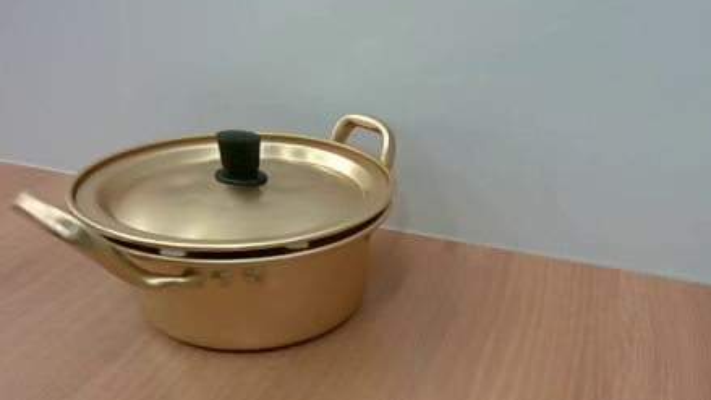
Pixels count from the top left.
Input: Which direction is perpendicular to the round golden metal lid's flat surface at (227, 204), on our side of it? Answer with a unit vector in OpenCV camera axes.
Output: (-0.02, -0.92, -0.38)
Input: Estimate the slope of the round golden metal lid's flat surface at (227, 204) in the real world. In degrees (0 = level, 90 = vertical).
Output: 1 degree
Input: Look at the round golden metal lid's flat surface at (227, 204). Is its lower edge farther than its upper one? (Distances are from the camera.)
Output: no
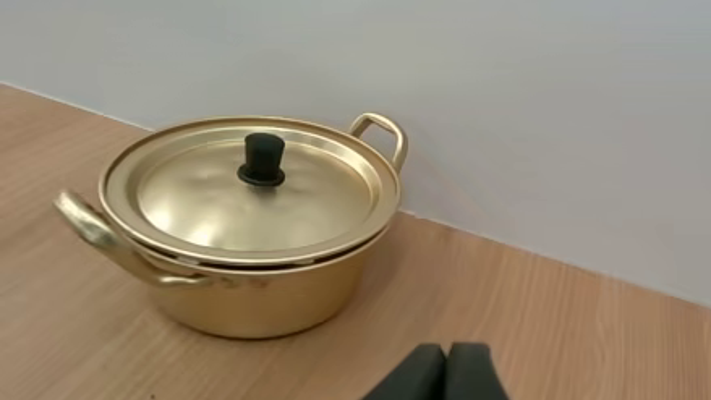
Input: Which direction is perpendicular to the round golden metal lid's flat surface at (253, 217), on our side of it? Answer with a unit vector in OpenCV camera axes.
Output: (0.10, -0.84, -0.54)
